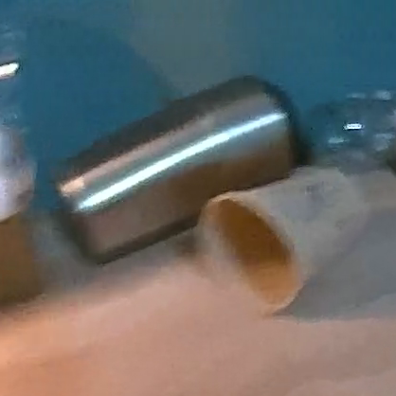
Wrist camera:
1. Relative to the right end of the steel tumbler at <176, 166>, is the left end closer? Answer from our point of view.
Yes
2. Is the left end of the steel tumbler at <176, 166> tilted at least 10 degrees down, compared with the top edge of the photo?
Yes
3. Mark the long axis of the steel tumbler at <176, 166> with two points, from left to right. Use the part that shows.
<65, 230> and <291, 108>
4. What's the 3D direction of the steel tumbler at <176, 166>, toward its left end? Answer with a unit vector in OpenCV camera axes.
(-0.85, 0.47, -0.22)
